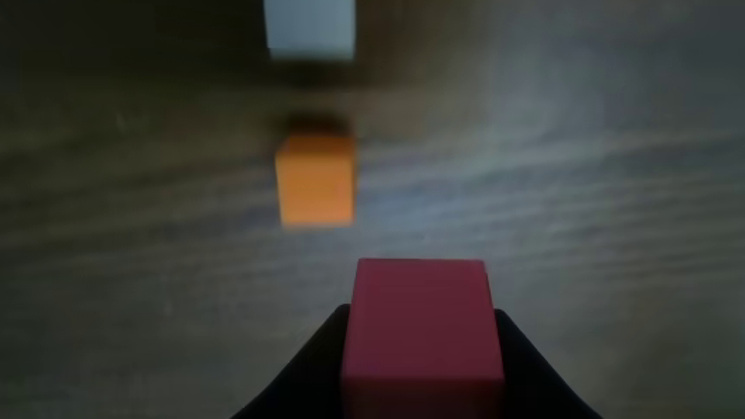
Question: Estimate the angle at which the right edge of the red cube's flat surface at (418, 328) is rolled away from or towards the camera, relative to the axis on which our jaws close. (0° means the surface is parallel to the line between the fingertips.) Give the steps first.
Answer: Normal (right, down, forward): [-0.01, -0.77, -0.64]
Line between the fingertips: [0.99, 0.02, -0.15]
Result: Away from the camera by 4 degrees.

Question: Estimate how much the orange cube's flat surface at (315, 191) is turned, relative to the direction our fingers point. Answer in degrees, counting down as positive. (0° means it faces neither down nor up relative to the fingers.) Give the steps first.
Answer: Normal (right, down, forward): [-0.02, 0.45, -0.89]
Fingers: [0.14, -0.53, 0.84]
Result: -5

